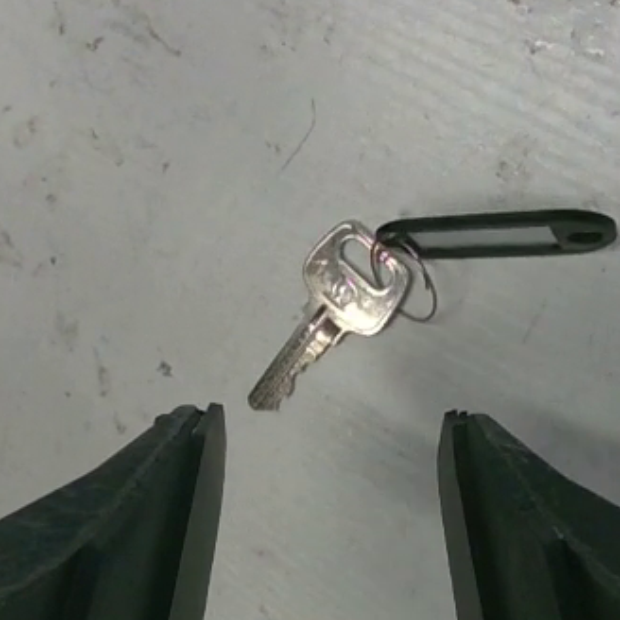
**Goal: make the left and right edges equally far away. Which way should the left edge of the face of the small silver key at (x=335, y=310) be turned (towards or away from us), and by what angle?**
Turn it towards us by 25°.

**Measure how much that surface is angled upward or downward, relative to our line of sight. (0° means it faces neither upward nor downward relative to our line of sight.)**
Down by 5°.

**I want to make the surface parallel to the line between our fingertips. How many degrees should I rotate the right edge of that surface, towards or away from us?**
Turn it away from us by 24°.

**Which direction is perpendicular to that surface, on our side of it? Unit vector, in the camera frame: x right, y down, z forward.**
x=-0.44, y=0.08, z=-0.89

